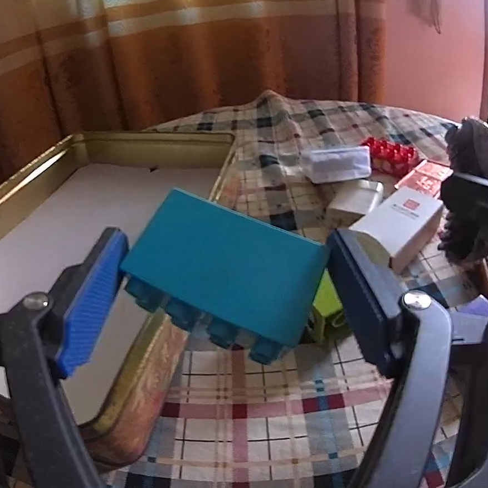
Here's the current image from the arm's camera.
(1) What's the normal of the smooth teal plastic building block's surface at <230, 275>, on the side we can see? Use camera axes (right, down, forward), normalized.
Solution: (0.05, -0.42, -0.91)
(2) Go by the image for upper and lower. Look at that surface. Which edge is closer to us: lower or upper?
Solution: lower
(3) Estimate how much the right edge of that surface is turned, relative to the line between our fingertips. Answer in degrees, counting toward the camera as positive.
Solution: 0
